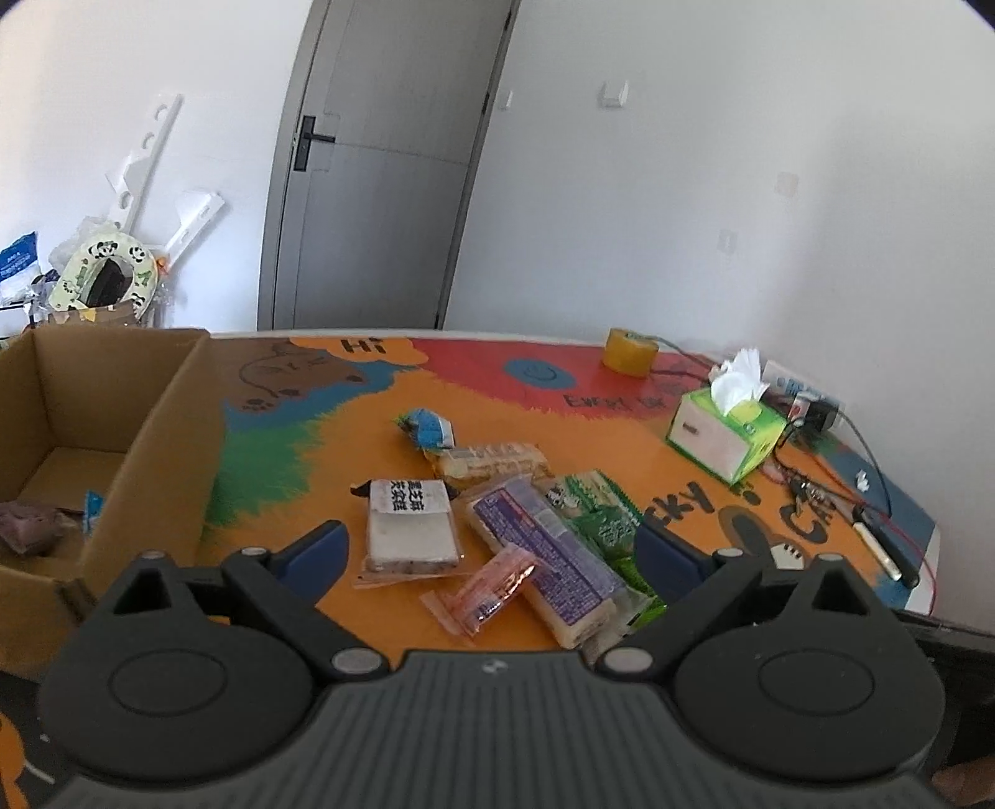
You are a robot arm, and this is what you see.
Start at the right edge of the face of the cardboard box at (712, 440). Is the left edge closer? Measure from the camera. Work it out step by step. Normal (right, down, forward): (-0.77, 0.16, -0.62)
Result: No
